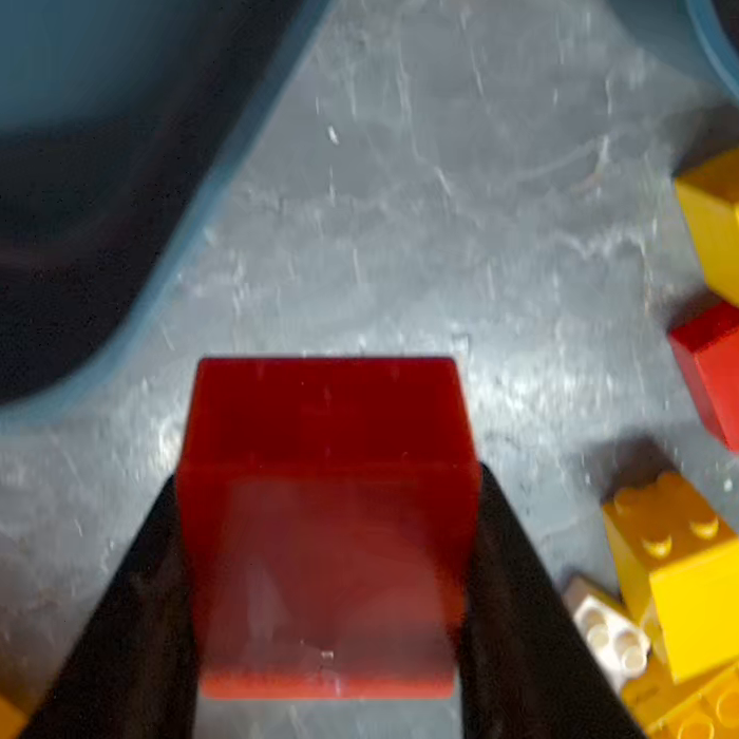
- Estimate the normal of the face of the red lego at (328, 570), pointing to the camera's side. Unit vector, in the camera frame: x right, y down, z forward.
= (0.04, 0.66, -0.75)
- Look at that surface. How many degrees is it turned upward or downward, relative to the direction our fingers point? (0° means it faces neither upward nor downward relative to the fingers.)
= up by 5 degrees
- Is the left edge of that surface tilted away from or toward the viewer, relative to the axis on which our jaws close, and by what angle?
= away by 1 degree
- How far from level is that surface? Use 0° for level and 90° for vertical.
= 15 degrees
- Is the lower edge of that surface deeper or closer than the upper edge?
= deeper
